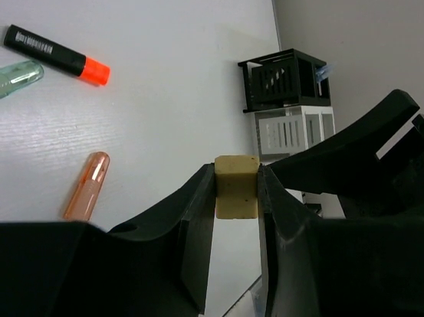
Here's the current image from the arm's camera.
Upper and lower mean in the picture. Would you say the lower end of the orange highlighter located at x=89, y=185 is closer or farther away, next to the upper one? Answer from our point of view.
closer
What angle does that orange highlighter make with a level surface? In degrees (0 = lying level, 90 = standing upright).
3°
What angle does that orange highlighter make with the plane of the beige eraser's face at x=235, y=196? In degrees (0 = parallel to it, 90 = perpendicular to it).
54°
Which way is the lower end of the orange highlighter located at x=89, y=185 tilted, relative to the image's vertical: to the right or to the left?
to the left
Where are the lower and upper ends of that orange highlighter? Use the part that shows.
x=74, y=221 and x=103, y=152
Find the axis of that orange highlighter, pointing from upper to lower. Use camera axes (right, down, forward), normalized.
x=-0.20, y=0.90, z=-0.38
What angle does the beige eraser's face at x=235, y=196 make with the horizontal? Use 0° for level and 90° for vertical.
57°
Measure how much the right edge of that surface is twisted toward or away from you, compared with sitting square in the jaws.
7° away from me
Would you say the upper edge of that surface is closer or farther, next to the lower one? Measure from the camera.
closer
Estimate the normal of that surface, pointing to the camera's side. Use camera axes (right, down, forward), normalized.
x=0.03, y=0.55, z=-0.83
